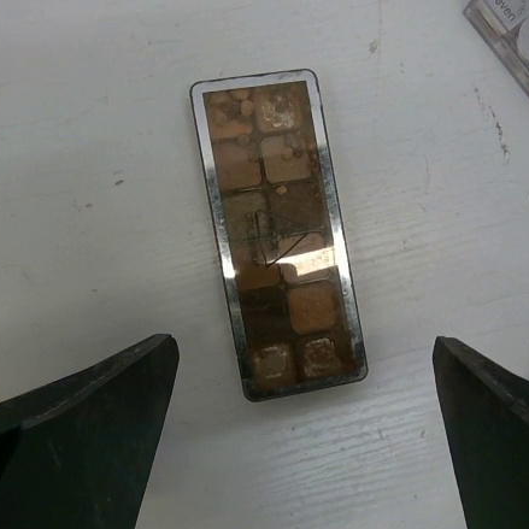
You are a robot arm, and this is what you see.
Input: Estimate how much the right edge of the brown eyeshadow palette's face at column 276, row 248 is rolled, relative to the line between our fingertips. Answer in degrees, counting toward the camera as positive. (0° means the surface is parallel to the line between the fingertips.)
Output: -8
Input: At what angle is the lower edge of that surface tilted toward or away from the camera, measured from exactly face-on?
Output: Toward by 4 deg
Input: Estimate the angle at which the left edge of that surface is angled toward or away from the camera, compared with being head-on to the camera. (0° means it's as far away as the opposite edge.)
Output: Toward by 2 deg
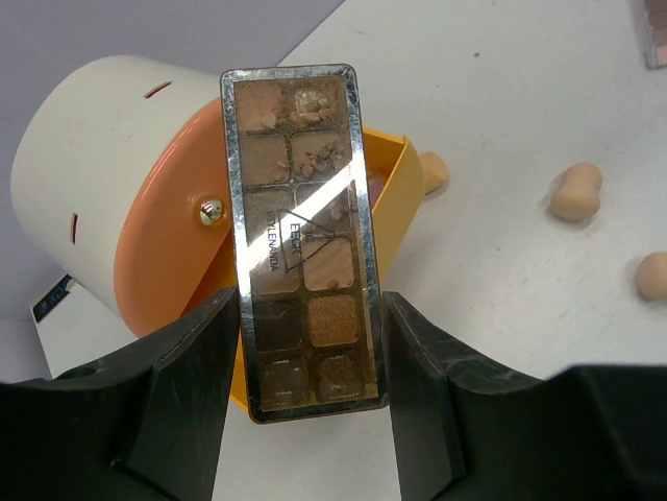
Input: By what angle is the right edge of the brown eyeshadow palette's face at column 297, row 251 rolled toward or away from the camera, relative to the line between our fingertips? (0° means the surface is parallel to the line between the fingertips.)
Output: Away by 4 deg
